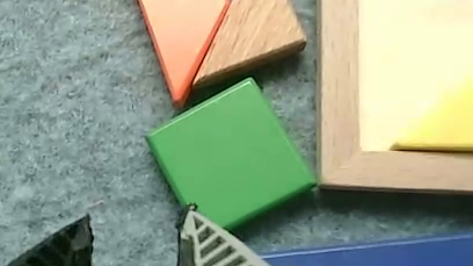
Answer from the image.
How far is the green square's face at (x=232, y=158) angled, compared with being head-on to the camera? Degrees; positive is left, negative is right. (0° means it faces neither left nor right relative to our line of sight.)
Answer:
0
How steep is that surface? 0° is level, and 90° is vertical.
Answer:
1 degree
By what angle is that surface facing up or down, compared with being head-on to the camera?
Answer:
up by 12 degrees
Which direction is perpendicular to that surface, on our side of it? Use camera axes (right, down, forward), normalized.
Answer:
x=0.01, y=-0.25, z=-0.97
